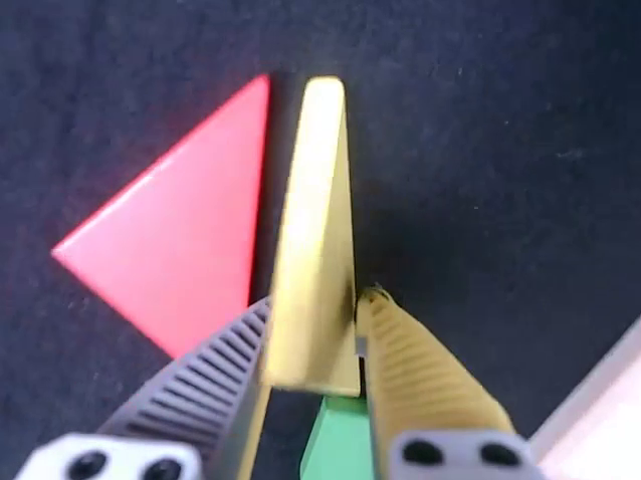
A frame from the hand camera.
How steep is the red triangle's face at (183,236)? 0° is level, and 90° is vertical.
1°

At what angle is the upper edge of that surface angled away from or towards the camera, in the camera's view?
28° towards the camera

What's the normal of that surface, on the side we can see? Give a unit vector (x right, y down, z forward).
[0.05, 0.46, -0.89]

